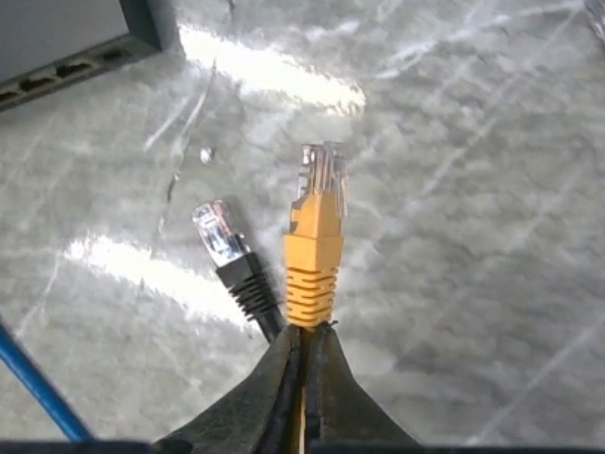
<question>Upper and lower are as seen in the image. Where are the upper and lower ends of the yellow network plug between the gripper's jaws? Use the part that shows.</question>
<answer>(326,142) and (305,328)</answer>
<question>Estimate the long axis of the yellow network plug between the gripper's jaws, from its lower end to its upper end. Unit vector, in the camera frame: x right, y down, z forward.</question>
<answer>(0.11, -0.99, -0.11)</answer>
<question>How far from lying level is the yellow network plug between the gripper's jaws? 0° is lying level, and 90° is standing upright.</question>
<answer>1 deg</answer>
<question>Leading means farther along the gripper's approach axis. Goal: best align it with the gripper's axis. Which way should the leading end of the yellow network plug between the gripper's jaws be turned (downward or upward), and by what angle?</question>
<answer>turn it downward by 50 deg</answer>
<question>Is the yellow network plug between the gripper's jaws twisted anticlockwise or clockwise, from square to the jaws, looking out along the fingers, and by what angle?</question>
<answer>clockwise by 9 deg</answer>
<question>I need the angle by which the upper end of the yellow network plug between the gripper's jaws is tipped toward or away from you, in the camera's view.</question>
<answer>toward me by 7 deg</answer>
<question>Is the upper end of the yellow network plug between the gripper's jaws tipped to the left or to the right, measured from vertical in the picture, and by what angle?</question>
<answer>to the right by 7 deg</answer>
